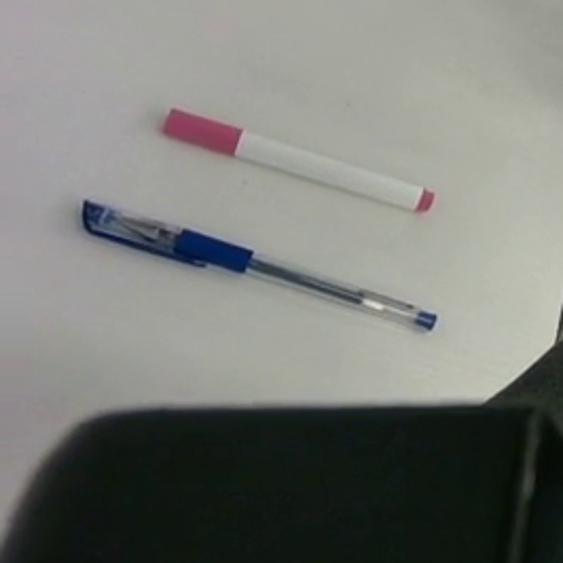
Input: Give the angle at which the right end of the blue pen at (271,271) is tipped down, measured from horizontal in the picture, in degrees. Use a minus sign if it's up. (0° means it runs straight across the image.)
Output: 17
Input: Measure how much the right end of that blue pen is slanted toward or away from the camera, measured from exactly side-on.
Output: 4 degrees away
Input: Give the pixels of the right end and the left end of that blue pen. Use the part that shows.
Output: (436,321) and (79,212)
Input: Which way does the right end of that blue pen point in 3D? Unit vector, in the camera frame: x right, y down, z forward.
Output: [0.94, 0.33, 0.08]
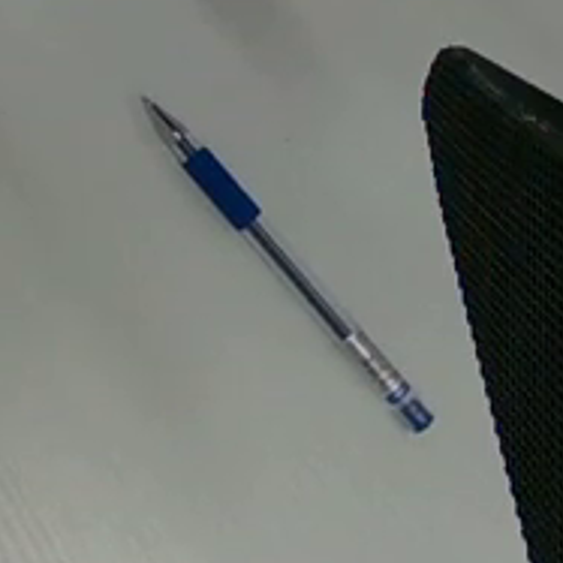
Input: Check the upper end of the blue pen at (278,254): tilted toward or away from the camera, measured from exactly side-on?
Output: Toward
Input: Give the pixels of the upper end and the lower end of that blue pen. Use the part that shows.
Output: (140,99) and (429,425)
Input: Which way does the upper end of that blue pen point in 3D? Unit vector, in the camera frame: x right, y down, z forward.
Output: [-0.66, -0.73, -0.17]
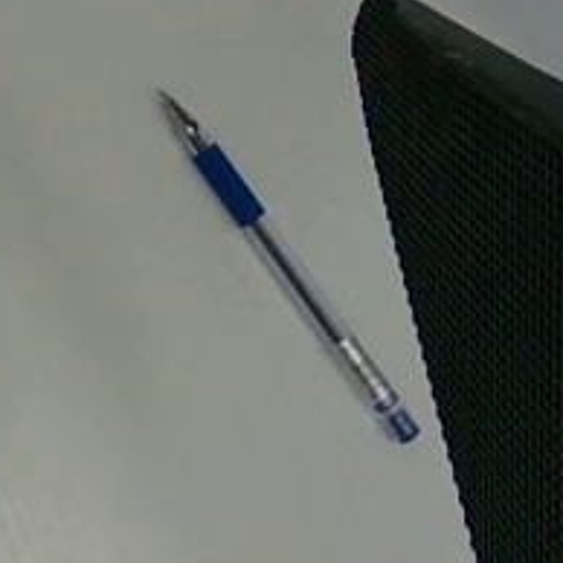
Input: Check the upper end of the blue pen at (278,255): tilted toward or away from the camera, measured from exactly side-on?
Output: Toward
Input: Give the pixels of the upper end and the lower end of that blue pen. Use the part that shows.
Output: (159,92) and (412,439)
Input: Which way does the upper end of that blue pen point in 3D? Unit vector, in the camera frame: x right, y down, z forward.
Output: [-0.58, -0.79, -0.17]
